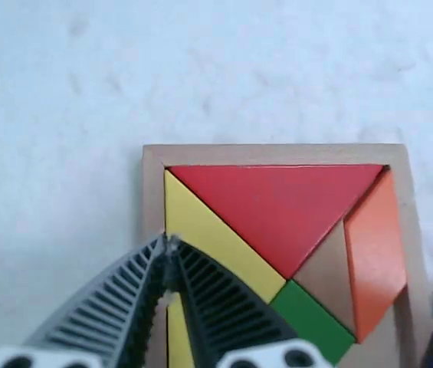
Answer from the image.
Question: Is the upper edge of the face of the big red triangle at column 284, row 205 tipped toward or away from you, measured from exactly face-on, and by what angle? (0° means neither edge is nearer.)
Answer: Away from me by 10°

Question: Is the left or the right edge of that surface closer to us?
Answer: The left edge

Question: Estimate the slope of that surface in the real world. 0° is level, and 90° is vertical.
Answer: 4°

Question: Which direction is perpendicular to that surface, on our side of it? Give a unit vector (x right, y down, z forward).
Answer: x=0.14, y=-0.22, z=-0.97

